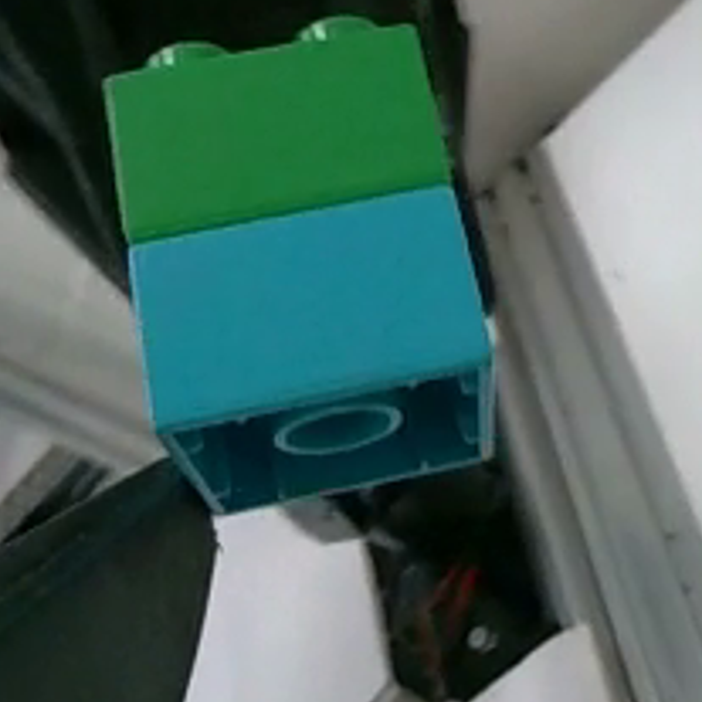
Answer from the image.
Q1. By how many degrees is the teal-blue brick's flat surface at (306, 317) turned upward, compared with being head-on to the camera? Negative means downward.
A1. 20

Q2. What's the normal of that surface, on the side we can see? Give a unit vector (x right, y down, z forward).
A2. [-0.10, -0.32, -0.94]

